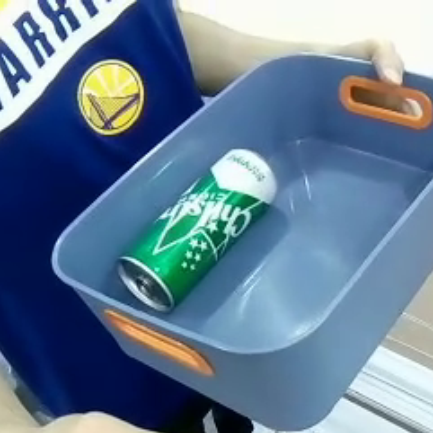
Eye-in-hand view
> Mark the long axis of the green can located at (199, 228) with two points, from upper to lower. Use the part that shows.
(267, 163) and (134, 295)
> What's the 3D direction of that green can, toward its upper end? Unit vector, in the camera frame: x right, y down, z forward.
x=0.63, y=-0.64, z=0.44
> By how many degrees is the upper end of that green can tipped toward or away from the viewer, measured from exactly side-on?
25 deg away
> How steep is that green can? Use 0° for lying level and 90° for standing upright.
2 deg
